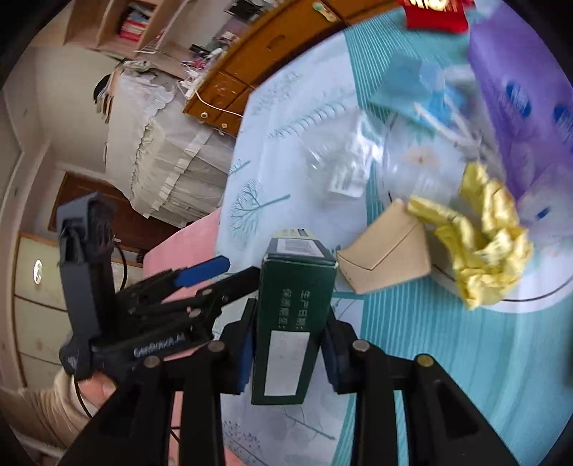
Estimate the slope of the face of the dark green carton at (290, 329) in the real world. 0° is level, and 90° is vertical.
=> 55 degrees
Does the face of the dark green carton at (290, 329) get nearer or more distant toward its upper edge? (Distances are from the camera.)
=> nearer
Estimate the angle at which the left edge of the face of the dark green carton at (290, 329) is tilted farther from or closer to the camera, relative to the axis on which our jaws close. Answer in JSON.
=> {"direction": "closer", "degrees": 3}
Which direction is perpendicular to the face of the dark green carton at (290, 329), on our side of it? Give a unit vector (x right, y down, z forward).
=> [0.06, 0.16, -0.99]
